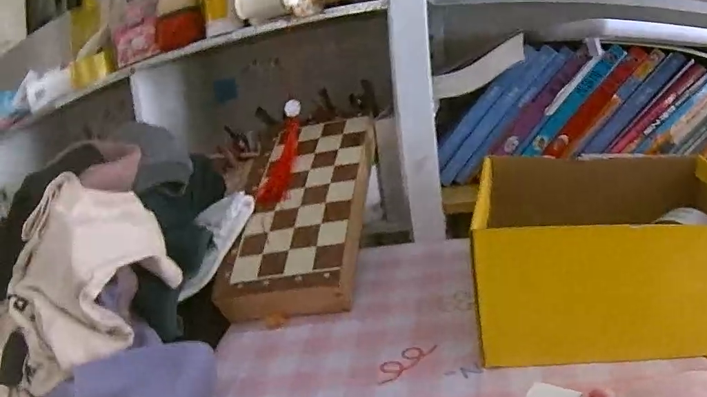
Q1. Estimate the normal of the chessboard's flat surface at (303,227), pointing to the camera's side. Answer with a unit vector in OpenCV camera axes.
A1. x=-0.24, y=-0.72, z=-0.66

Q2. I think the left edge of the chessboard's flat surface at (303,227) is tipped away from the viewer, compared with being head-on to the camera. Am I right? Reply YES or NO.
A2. YES

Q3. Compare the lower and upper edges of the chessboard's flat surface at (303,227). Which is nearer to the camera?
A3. Lower.

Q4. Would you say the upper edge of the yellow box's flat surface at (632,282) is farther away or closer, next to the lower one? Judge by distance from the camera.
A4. Closer.

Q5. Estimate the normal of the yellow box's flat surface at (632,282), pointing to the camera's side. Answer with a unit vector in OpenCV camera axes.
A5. x=-0.27, y=0.33, z=-0.90

